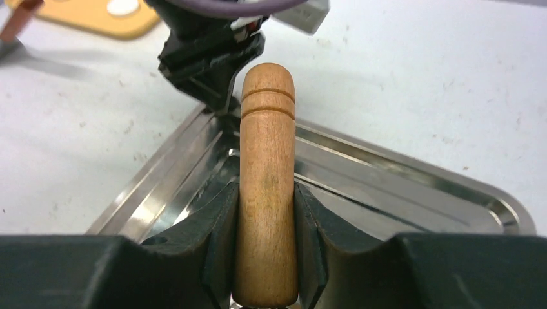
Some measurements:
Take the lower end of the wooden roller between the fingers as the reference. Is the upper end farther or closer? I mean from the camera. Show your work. Ends: upper 268,63; lower 266,308
Axis, lower to upper (right, down, forward): x=0.00, y=-0.94, z=0.34
Result: Farther
